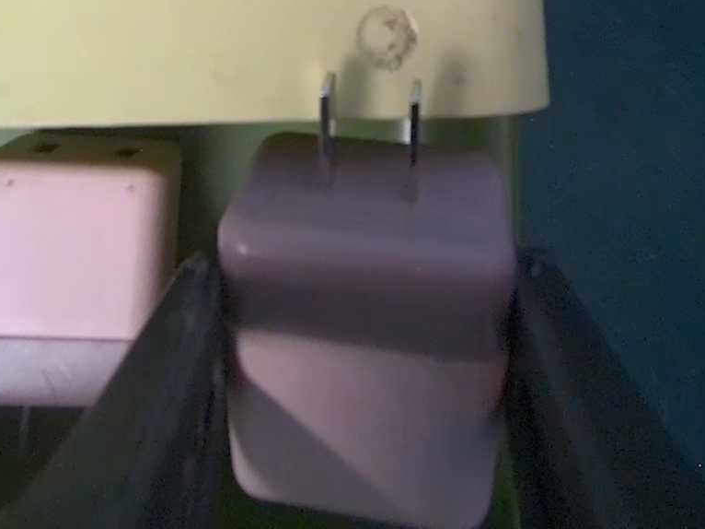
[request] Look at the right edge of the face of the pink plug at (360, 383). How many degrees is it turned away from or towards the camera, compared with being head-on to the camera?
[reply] Towards by 3 degrees.
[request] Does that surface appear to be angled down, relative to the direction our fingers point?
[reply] No.
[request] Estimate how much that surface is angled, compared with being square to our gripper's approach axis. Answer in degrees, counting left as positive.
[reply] 4
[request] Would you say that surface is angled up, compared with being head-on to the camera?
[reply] No.
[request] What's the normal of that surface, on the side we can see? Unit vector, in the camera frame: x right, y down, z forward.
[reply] [-0.05, 0.44, -0.90]
